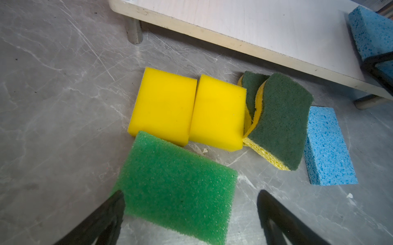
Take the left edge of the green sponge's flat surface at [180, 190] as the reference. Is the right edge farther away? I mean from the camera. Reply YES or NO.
YES
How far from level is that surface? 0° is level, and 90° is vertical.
1 degree.
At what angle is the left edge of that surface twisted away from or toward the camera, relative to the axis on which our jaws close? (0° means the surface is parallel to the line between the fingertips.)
12 degrees toward the camera.
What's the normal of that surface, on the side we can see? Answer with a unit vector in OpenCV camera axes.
[0.25, -0.28, -0.93]
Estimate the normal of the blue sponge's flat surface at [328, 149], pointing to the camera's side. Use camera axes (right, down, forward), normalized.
[0.24, -0.31, -0.92]
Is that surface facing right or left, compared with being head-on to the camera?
Right.
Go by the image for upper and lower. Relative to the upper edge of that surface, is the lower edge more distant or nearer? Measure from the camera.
Nearer.
